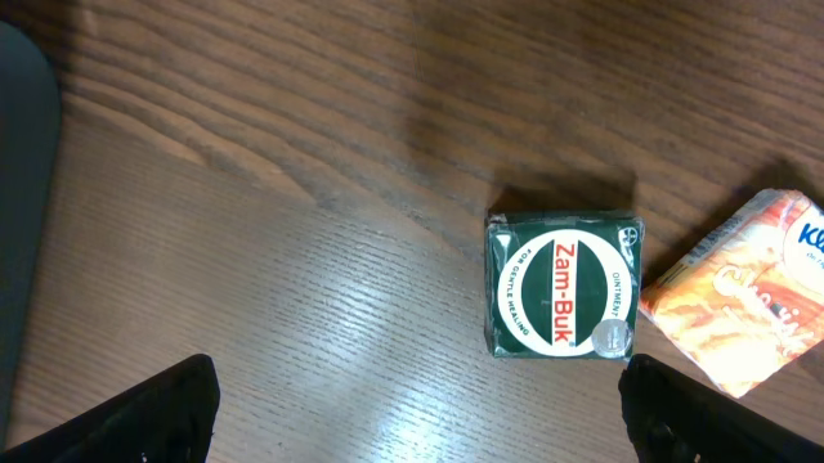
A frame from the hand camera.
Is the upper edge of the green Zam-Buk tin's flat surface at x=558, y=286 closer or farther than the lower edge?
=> closer
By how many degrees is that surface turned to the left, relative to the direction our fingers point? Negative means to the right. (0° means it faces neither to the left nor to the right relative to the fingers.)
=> 7
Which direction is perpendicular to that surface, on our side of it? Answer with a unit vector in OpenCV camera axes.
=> (-0.12, 0.17, -0.98)
